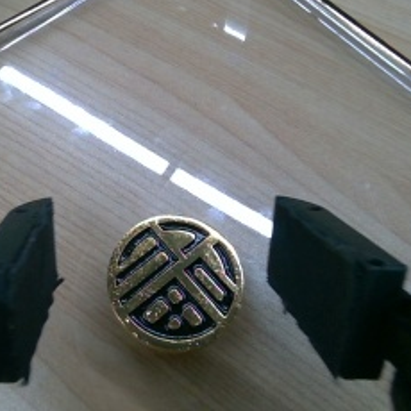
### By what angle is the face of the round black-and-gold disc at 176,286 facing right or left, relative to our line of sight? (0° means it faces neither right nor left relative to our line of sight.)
right by 4 degrees

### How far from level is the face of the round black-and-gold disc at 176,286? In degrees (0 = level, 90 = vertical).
2 degrees

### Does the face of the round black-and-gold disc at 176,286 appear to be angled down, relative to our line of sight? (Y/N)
N

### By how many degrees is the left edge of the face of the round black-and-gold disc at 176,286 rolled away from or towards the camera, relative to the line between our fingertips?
away from the camera by 3 degrees

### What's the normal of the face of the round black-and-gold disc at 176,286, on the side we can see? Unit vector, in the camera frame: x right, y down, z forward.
x=0.13, y=-0.35, z=-0.93

